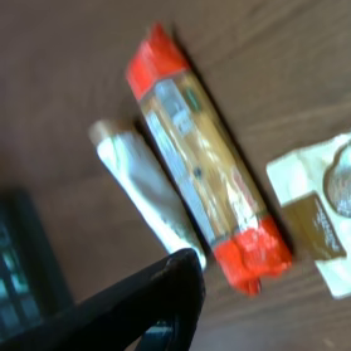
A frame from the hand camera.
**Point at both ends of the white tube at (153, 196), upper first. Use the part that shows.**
(103, 119) and (201, 269)

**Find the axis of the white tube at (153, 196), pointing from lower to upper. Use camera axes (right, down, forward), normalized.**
[-0.49, -0.80, 0.33]

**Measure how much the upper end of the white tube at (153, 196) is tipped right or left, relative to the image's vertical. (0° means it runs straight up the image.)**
left by 33°

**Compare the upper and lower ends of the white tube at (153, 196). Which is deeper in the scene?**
upper

